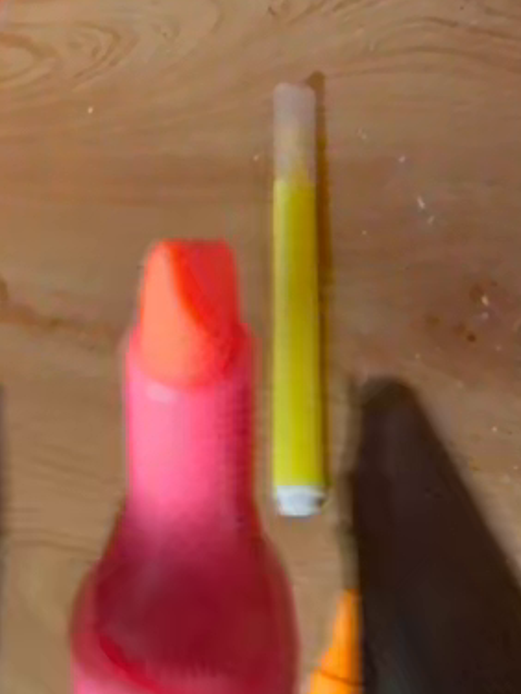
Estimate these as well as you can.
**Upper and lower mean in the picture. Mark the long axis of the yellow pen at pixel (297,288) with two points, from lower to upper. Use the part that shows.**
(300,517) and (294,83)

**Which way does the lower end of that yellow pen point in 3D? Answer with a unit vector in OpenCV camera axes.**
x=-0.02, y=0.94, z=-0.33

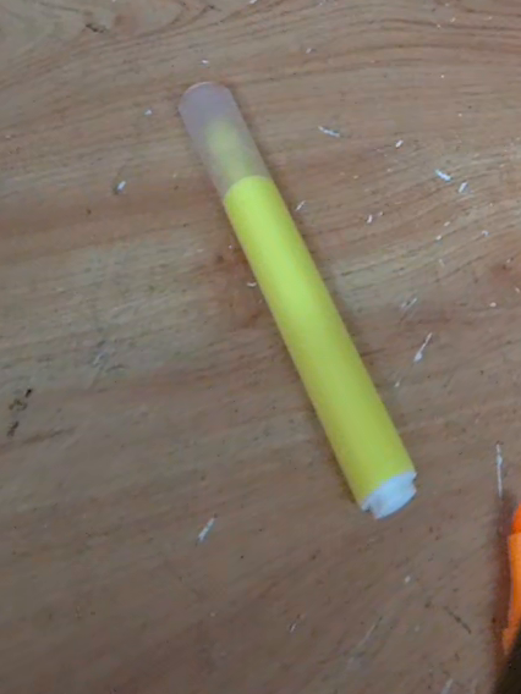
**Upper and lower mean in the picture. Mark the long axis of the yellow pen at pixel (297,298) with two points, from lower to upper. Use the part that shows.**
(398,508) and (195,85)

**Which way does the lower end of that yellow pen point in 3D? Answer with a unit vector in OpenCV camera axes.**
x=0.40, y=0.83, z=-0.38

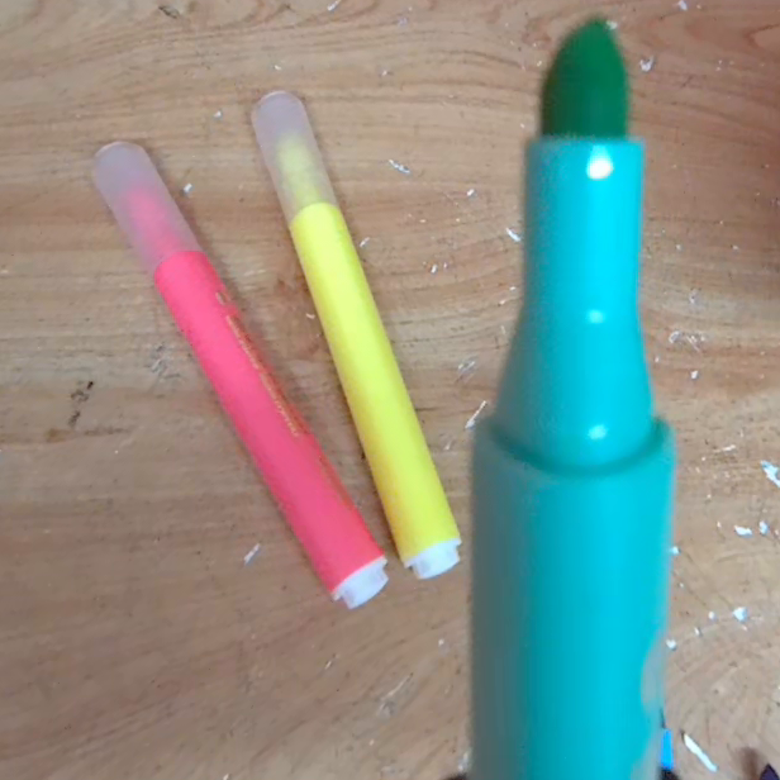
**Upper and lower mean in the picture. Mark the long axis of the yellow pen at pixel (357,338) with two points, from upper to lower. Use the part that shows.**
(269,94) and (441,573)

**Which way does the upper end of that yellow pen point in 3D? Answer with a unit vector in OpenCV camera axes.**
x=-0.35, y=-0.90, z=0.27

